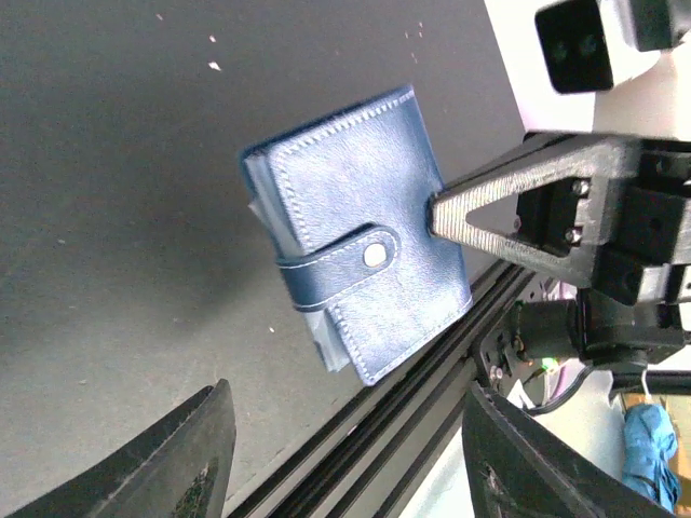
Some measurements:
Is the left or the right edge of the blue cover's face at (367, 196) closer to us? the left edge
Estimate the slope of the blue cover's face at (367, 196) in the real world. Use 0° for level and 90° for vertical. 24°
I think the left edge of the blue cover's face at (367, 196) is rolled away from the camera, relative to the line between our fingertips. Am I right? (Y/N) N
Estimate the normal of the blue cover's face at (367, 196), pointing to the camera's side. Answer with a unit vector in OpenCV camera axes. (0.48, 0.15, -0.86)
